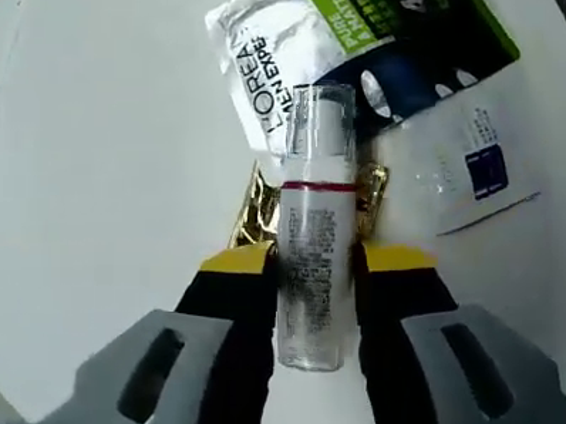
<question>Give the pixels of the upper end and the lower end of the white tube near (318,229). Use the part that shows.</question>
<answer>(320,85) and (314,370)</answer>
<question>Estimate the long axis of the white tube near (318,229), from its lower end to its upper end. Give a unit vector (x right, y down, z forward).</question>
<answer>(0.04, -1.00, 0.03)</answer>
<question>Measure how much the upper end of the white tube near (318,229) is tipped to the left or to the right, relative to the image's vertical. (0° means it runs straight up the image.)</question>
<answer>Right by 1°.</answer>
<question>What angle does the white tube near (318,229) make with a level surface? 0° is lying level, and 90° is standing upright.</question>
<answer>4°.</answer>
